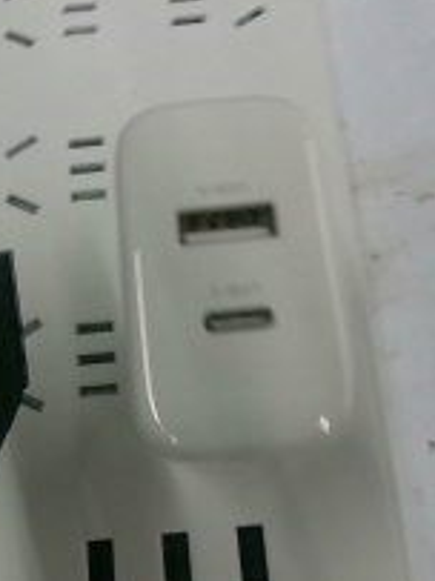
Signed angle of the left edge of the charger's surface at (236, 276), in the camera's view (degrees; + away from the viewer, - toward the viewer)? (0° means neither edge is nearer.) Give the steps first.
Normal (right, down, forward): [0.01, -0.31, -0.95]
Result: -2
